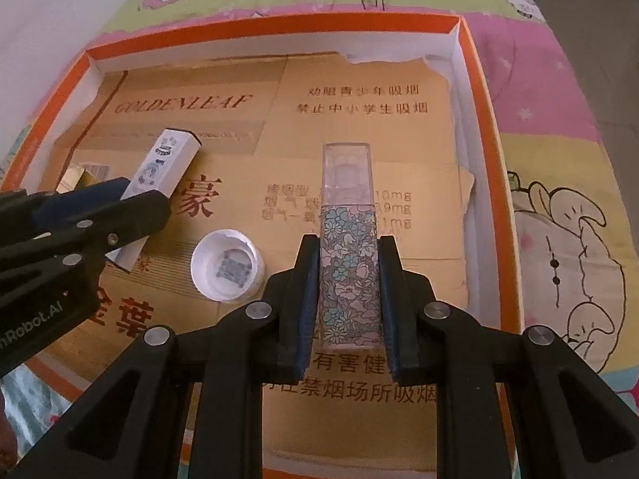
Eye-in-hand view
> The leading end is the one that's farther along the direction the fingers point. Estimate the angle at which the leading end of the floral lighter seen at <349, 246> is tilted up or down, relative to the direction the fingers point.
40 deg up
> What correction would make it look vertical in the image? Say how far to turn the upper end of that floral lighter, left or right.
Turn it 3 deg right
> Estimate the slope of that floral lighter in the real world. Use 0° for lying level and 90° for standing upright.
1 deg
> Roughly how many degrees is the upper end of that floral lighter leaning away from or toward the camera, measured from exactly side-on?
22 deg away
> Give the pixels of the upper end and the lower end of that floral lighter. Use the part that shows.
<344, 143> and <354, 349>
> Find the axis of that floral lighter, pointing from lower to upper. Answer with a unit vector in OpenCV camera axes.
[-0.01, -0.93, 0.36]
